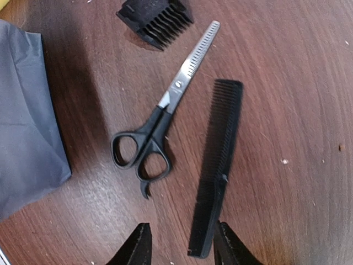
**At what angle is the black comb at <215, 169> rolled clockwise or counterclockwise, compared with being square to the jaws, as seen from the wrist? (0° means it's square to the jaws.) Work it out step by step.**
Ends: upper <228, 80>; lower <196, 257>
Axis, lower to upper (right, down, forward): [0.14, -0.99, -0.05]
Fingers: [0.02, -0.41, 0.91]
Result: clockwise by 10°

